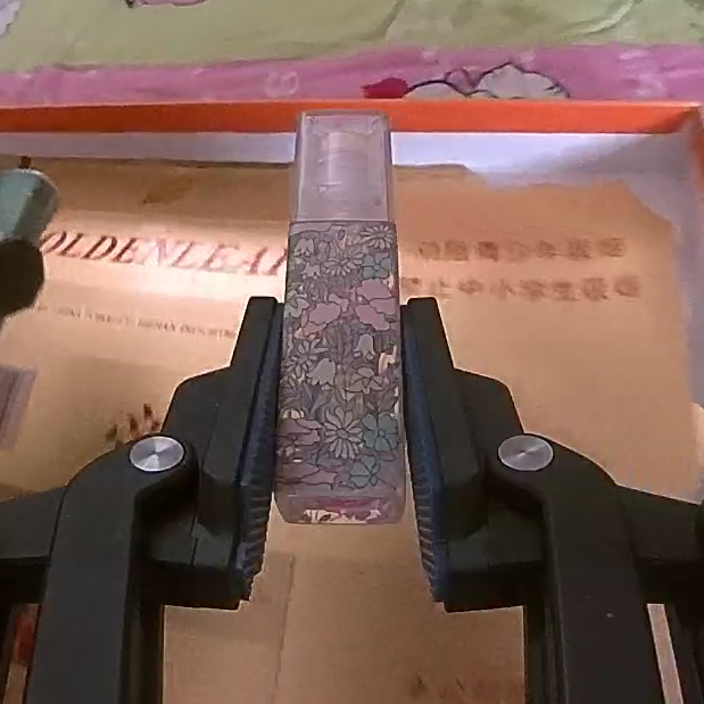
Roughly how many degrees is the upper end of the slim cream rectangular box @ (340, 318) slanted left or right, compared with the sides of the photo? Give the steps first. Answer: Ends: upper (341, 111); lower (340, 523)
Result: 0°
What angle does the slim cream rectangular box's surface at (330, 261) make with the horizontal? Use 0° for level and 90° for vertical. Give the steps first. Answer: Normal (right, down, forward): x=-0.17, y=-0.36, z=-0.92
Up: x=-0.14, y=-0.43, z=-0.89
Result: 4°
